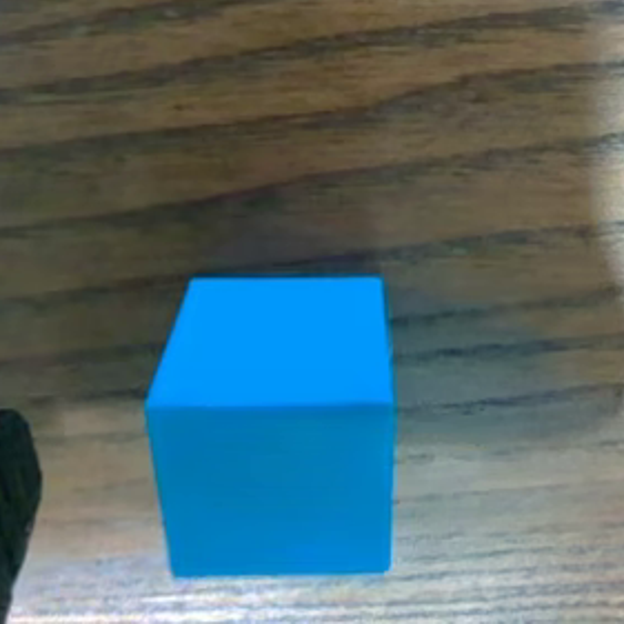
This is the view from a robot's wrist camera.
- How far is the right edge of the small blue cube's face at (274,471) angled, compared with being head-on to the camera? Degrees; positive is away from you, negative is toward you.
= -6
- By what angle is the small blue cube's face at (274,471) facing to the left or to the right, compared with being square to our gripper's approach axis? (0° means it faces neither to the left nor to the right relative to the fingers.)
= 5 degrees to the right
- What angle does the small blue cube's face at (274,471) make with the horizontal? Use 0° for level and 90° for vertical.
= 3 degrees
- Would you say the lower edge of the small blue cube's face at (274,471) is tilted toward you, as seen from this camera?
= nope
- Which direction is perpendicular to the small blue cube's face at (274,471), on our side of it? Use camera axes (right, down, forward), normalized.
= [-0.04, 0.49, -0.87]
